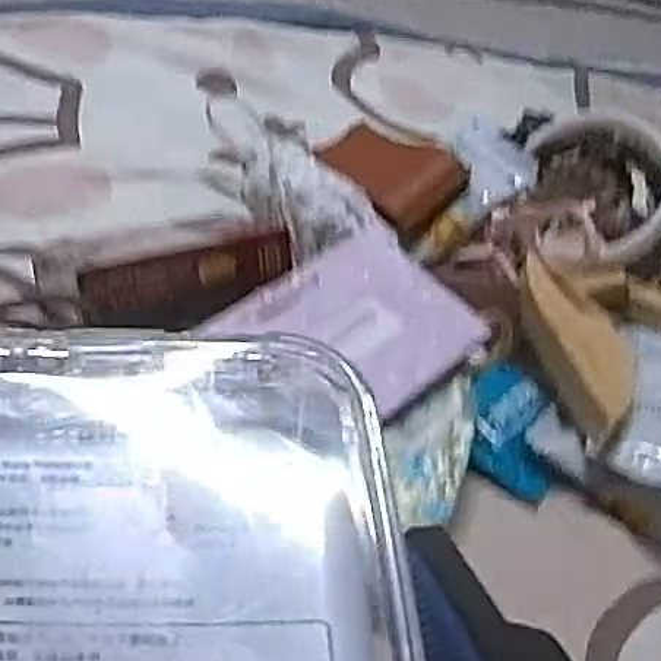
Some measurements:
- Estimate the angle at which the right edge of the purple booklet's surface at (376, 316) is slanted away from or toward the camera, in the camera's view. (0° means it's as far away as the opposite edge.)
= Away by 5 deg
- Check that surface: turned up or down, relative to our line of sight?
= Up
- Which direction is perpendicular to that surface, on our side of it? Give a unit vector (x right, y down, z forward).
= x=0.03, y=-0.62, z=-0.78
